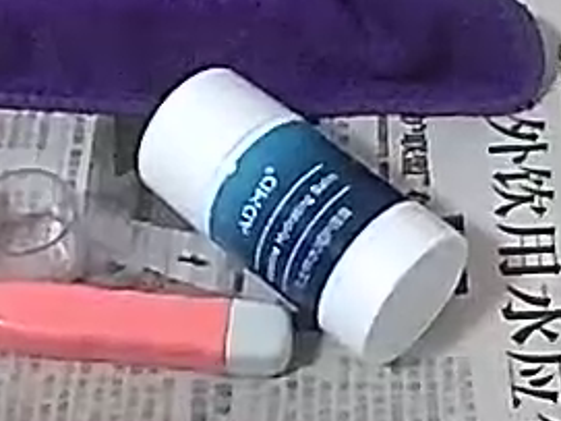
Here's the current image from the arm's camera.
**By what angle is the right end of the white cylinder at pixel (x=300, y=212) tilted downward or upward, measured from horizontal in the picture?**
Downward by 38 deg

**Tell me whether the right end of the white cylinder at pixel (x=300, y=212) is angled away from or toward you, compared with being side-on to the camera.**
Toward me

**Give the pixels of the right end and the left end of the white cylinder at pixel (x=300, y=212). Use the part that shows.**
(x=438, y=320) and (x=163, y=104)

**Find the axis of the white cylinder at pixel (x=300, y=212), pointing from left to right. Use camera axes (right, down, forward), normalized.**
(0.71, 0.56, -0.42)

